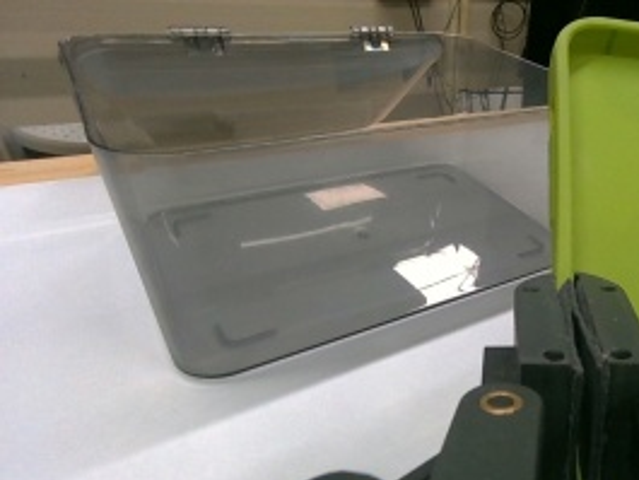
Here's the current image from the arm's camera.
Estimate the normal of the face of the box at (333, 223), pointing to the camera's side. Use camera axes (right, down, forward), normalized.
[0.34, 0.46, -0.82]
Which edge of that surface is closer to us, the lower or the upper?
Upper
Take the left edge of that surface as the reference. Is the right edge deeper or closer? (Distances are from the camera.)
Deeper
